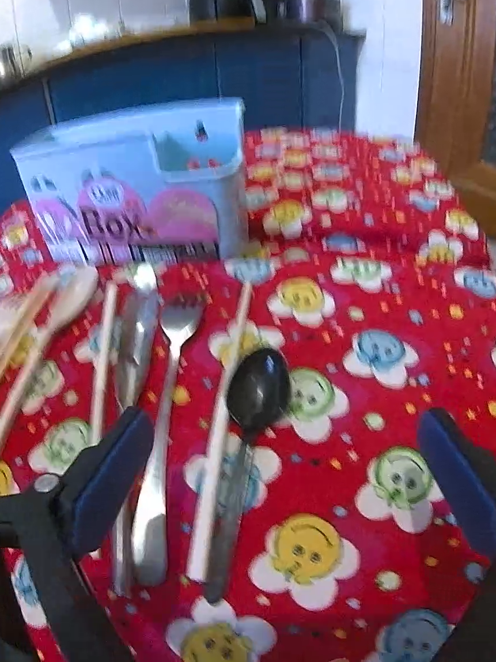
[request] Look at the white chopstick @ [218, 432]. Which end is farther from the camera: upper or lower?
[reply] the upper end
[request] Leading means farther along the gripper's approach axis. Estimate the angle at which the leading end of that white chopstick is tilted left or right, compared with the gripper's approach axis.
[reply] right by 3 degrees
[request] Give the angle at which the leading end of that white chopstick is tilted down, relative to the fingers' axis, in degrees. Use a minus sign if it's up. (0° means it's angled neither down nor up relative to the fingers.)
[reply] -27
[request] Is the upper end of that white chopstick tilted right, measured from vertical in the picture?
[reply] yes
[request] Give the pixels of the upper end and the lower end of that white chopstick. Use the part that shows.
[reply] [247, 282] and [194, 581]
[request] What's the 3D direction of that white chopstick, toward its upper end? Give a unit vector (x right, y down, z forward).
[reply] [0.12, -0.70, 0.70]
